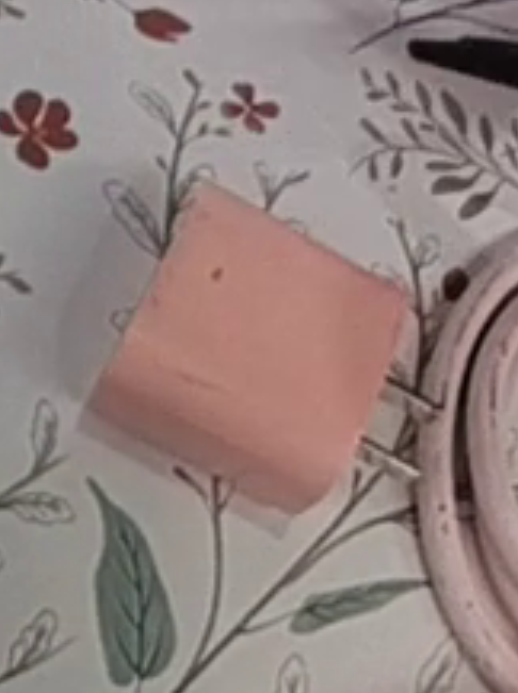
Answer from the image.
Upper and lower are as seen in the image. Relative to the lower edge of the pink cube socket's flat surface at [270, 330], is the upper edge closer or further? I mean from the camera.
further
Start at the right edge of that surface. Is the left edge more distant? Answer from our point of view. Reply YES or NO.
NO
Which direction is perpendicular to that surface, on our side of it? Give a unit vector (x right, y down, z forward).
x=0.31, y=-0.32, z=-0.90
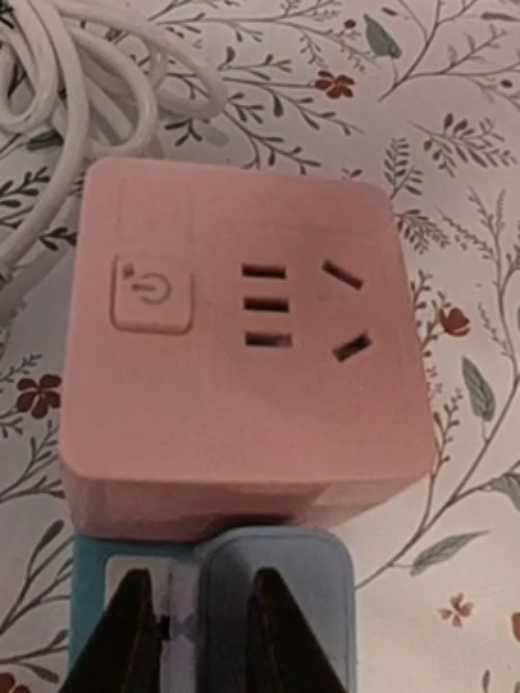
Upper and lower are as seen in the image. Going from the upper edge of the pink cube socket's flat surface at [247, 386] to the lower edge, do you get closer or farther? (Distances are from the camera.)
closer
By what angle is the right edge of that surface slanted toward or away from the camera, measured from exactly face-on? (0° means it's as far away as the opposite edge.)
away by 13°
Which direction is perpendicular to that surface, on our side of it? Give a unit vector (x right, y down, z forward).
x=0.23, y=-0.39, z=-0.89
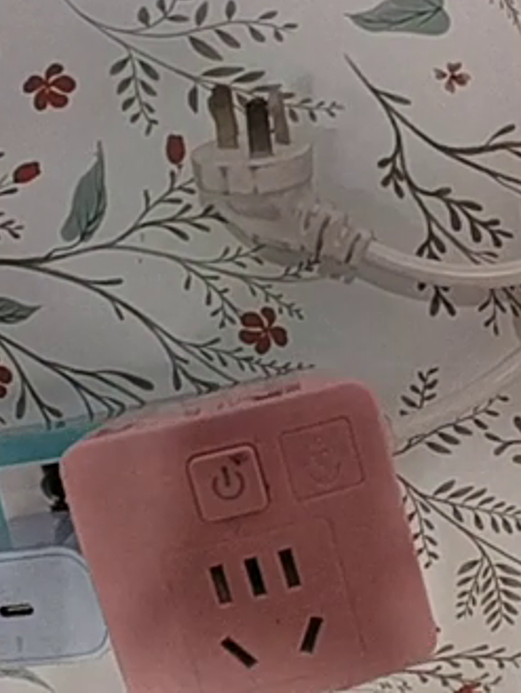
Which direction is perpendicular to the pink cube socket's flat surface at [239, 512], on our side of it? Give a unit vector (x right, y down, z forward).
x=-0.01, y=0.02, z=-1.00
